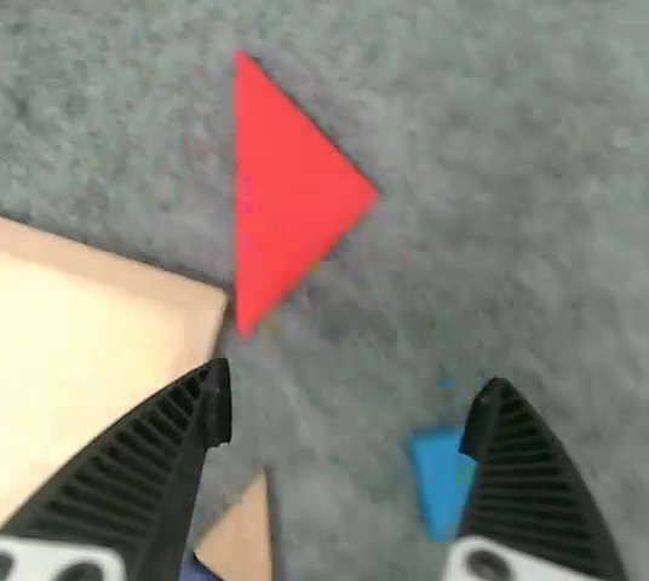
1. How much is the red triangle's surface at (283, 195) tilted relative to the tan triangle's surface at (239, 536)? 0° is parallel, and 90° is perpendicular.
2 degrees.
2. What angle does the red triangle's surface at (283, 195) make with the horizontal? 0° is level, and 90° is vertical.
1 degree.
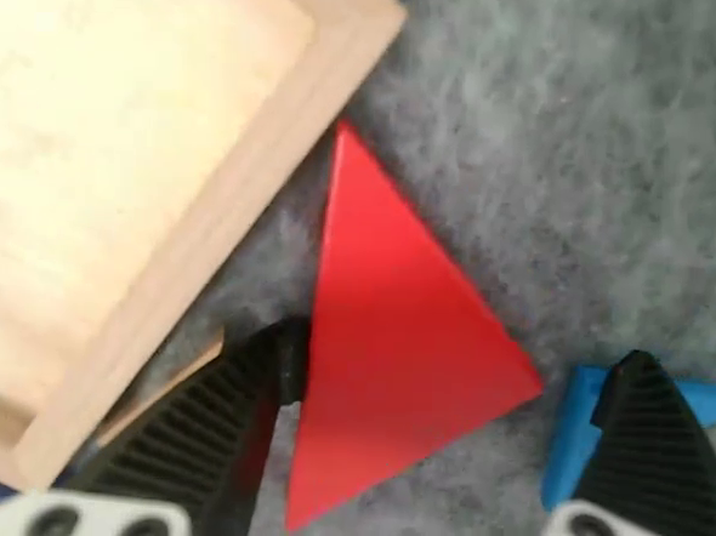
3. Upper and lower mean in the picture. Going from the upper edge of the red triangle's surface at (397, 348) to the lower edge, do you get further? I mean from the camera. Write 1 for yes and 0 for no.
1
